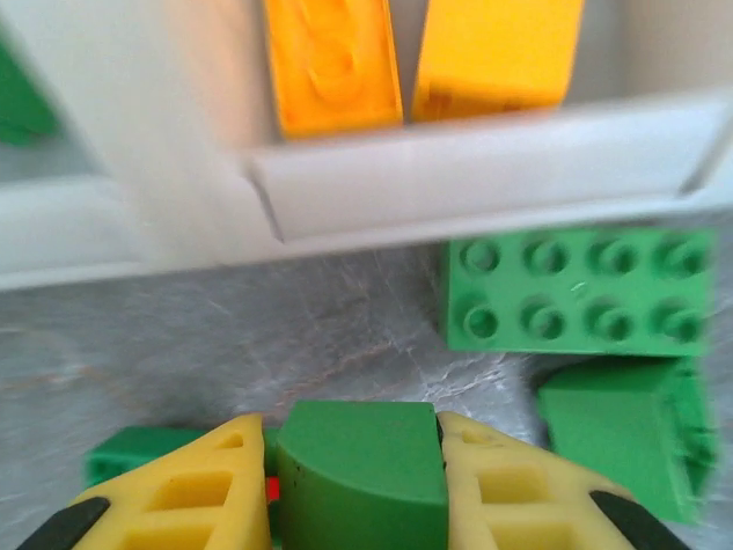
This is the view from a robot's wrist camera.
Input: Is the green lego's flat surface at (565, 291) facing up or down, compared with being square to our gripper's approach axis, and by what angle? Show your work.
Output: Normal (right, down, forward): [-0.05, 0.05, -1.00]
Fingers: [0.00, -0.44, 0.90]
Result: 23° up
